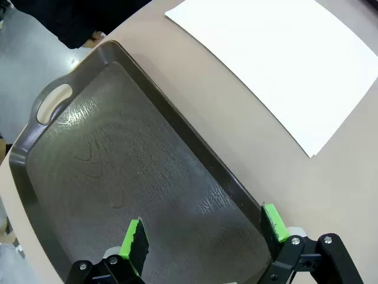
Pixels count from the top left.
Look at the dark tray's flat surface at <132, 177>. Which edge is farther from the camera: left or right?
left
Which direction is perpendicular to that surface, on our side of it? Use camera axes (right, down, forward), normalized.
[-0.19, -0.16, -0.97]
